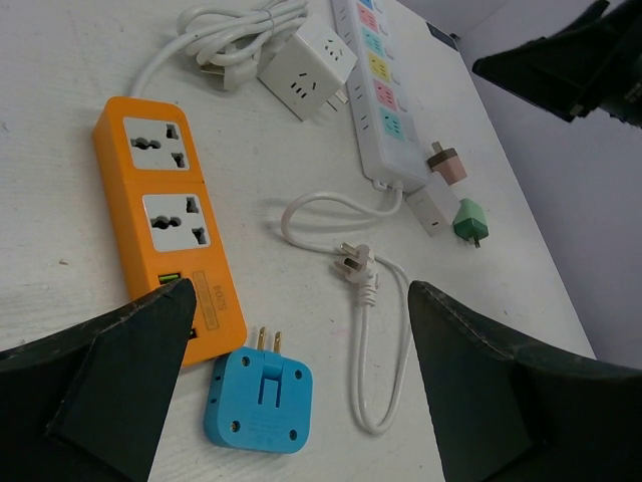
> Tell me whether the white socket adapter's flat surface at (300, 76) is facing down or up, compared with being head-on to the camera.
Down.
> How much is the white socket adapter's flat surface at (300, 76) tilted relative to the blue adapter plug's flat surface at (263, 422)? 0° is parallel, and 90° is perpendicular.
88 degrees.
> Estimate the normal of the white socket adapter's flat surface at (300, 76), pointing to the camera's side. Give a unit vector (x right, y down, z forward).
(-0.26, 0.76, -0.60)
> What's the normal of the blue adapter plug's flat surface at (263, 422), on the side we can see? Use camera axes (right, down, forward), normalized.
(0.64, -0.37, -0.67)
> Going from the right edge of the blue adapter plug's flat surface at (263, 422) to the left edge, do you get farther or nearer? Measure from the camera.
Nearer.
